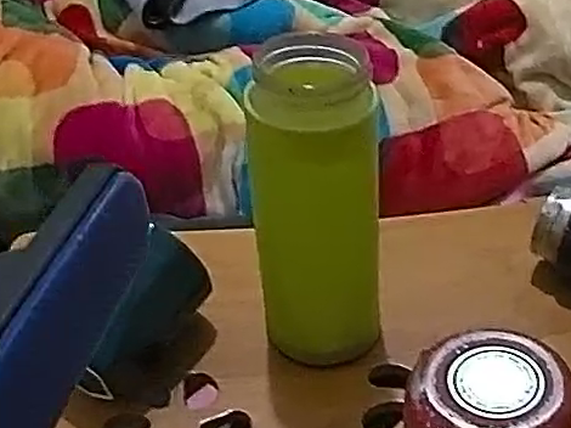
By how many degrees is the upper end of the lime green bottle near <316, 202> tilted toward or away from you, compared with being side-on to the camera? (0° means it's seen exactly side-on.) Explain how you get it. Ends: upper <307, 36>; lower <330, 367>
Axis, lower to upper (right, down, forward): [-0.06, -0.79, -0.62]
Result: Toward by 39 deg.
